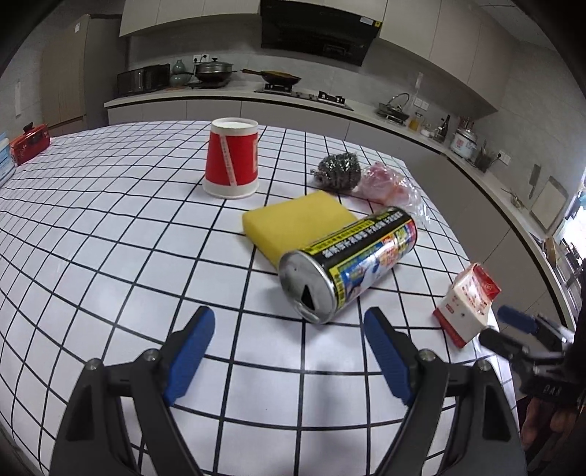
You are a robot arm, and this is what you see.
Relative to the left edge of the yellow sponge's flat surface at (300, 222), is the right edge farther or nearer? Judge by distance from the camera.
farther

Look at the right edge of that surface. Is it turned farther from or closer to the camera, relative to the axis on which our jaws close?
farther

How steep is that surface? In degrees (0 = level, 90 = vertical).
1 degree

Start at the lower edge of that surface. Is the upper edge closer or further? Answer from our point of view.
further

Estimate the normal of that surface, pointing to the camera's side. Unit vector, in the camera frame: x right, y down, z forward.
[0.19, -0.71, -0.68]

